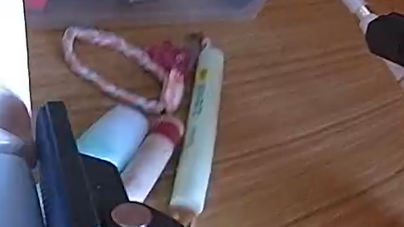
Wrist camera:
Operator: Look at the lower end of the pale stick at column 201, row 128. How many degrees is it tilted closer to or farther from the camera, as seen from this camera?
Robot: 45 degrees closer to the camera.
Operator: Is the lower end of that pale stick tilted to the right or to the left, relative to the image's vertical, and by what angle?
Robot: 9 degrees to the left.
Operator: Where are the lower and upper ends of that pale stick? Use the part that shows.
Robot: column 185, row 214 and column 212, row 41
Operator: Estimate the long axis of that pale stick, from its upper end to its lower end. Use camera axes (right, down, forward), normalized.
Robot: x=-0.09, y=0.70, z=-0.70
